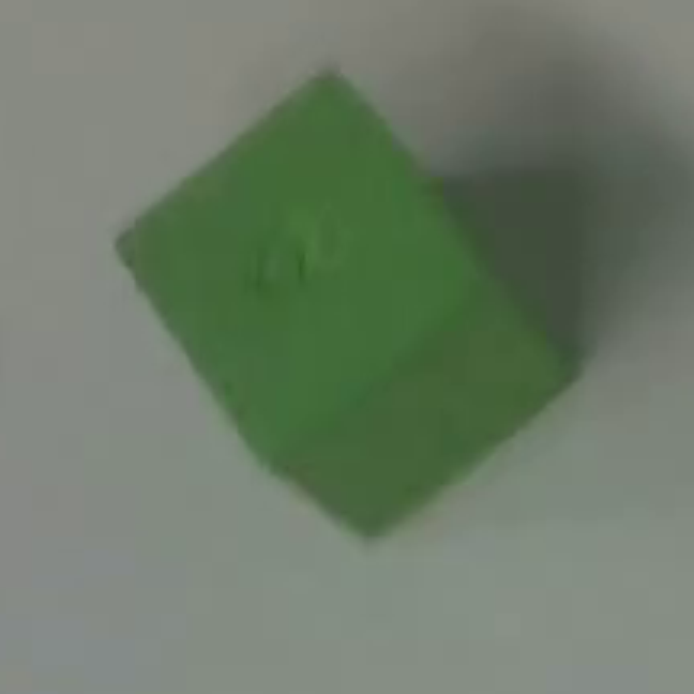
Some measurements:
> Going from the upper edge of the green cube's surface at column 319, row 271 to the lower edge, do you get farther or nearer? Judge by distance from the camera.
Nearer
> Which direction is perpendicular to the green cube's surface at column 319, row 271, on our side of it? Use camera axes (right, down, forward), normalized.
[-0.34, -0.32, -0.88]
